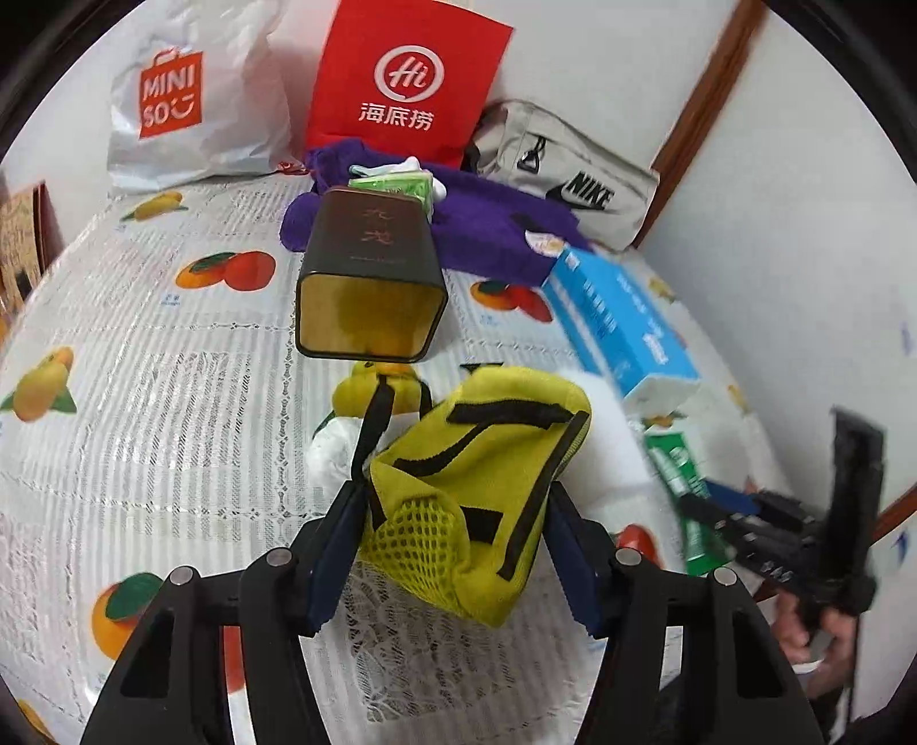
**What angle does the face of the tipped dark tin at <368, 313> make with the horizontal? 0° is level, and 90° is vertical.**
90°.

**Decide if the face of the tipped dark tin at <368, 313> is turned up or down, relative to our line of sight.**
Down.

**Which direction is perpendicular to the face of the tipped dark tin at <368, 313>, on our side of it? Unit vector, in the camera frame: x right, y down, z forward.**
x=0.19, y=0.78, z=-0.60

